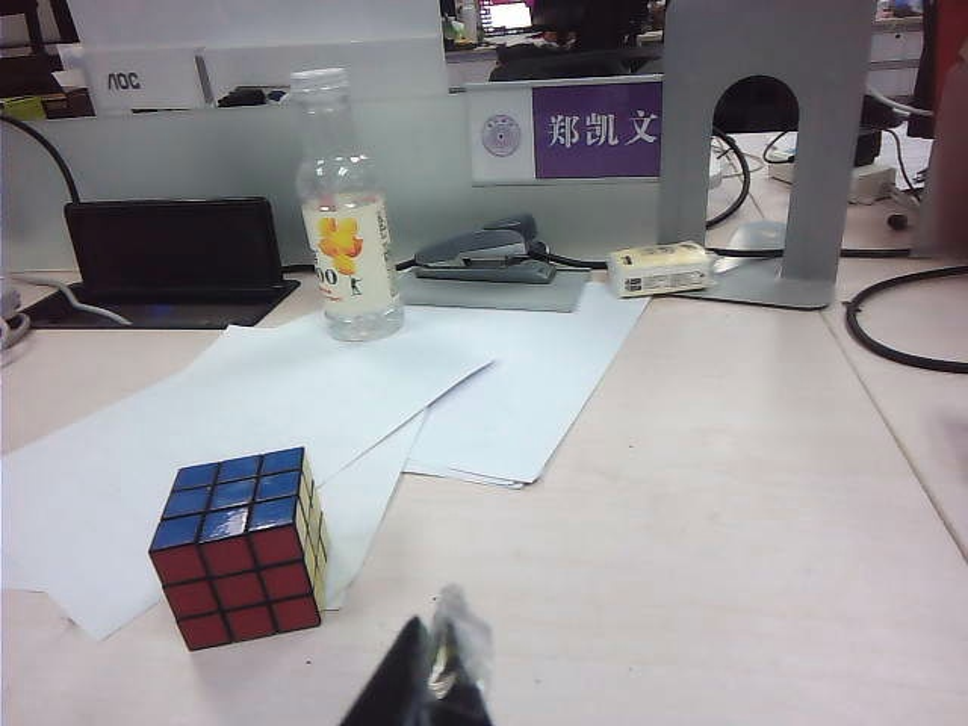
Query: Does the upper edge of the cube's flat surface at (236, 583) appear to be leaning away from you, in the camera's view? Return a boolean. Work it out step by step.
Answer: Normal (right, down, forward): (0.17, 0.41, -0.90)
Result: False
